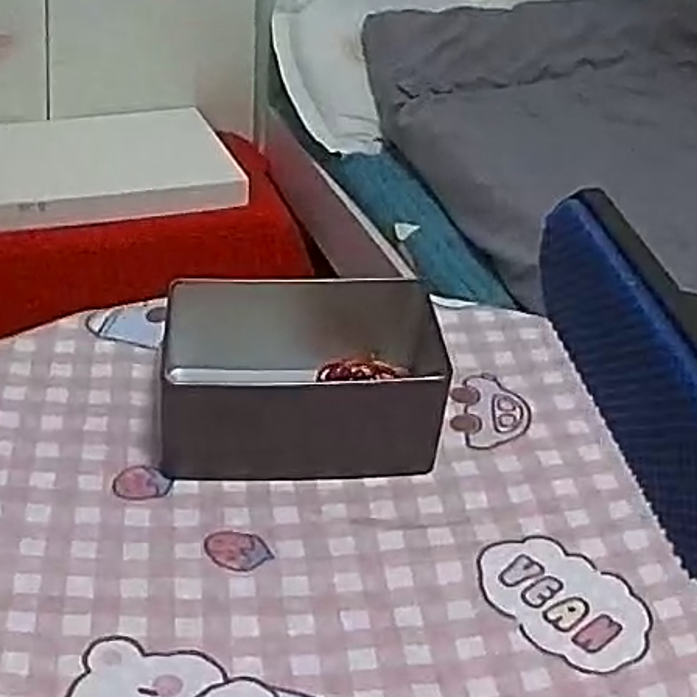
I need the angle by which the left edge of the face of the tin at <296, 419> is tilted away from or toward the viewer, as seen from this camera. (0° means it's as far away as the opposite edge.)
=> toward the viewer by 5 degrees
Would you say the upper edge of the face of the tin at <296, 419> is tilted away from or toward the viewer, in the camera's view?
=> toward the viewer
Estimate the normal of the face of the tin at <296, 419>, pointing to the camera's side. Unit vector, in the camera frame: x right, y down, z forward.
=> x=0.12, y=0.60, z=-0.79
